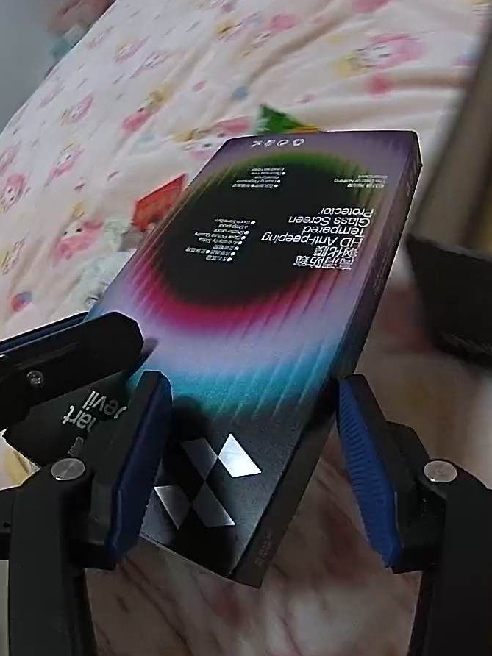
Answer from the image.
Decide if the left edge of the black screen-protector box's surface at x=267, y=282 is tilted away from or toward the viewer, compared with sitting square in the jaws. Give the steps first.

Normal (right, down, forward): (-0.33, -0.54, -0.77)
Line between the fingertips: (1.00, 0.00, -0.01)
Result: Away

